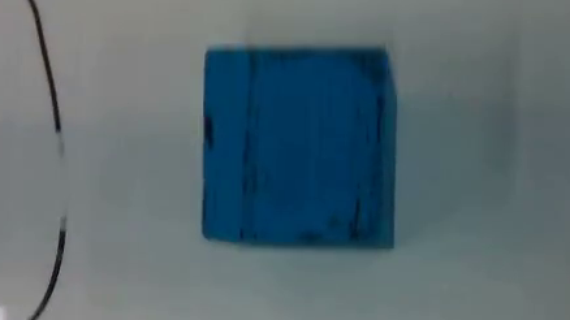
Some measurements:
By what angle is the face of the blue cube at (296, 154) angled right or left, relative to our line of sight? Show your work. Normal (right, down, forward): x=-0.22, y=-0.16, z=-0.96
Result: 12° left
